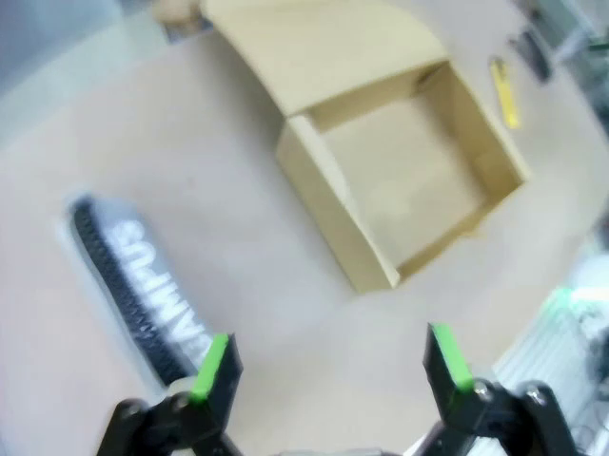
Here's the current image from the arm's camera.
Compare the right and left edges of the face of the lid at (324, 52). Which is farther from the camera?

Right

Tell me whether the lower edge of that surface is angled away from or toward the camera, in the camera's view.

Toward

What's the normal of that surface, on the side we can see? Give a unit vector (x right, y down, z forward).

[0.19, -0.30, -0.94]

